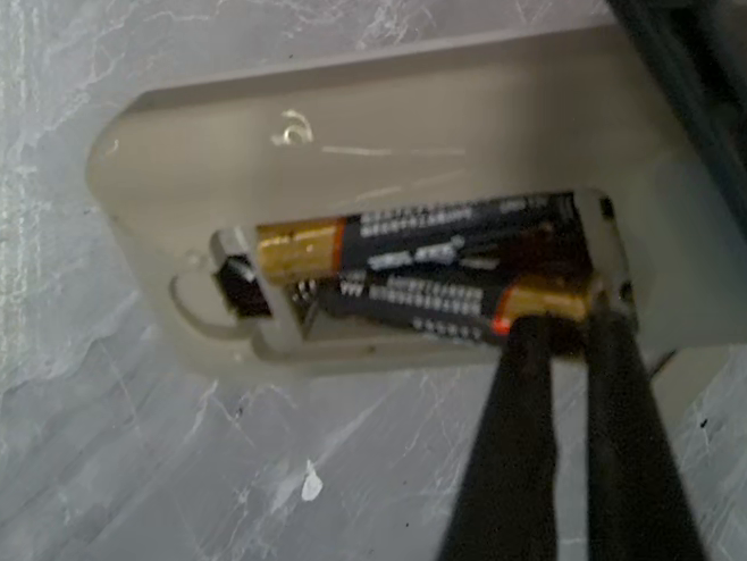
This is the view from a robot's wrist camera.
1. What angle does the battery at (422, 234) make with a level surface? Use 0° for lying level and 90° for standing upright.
34°.
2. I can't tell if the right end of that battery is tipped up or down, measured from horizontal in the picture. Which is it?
Up.
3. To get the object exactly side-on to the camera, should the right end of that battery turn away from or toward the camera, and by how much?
Turn it 24° away from the camera.
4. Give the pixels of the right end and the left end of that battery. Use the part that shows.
(575, 209) and (254, 261)
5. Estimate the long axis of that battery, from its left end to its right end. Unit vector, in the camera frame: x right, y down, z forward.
[0.89, -0.08, -0.45]
